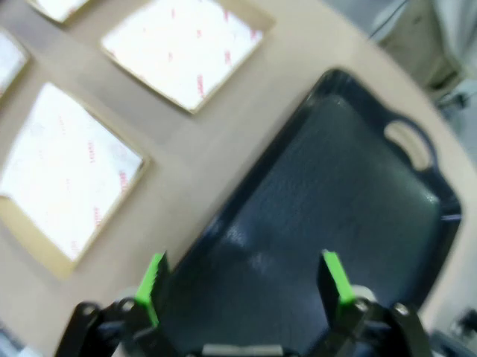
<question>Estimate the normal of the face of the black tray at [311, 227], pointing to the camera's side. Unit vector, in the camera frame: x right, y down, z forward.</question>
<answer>[0.17, -0.09, -0.98]</answer>
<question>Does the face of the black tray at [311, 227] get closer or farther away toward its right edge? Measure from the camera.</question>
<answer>Farther away.</answer>
